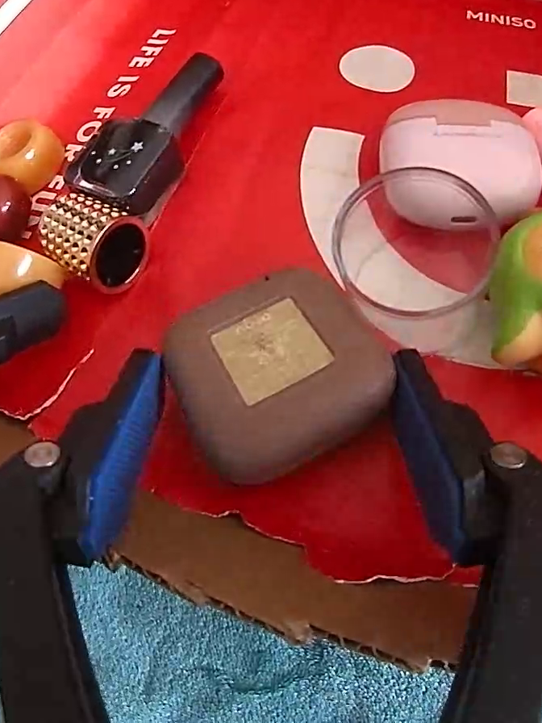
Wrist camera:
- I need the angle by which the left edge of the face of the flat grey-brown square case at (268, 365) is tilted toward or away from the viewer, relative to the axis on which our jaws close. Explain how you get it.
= Normal (right, down, forward): [-0.13, -0.46, -0.88]
Line between the fingertips: [1.00, 0.00, 0.00]
Result: away by 7 degrees
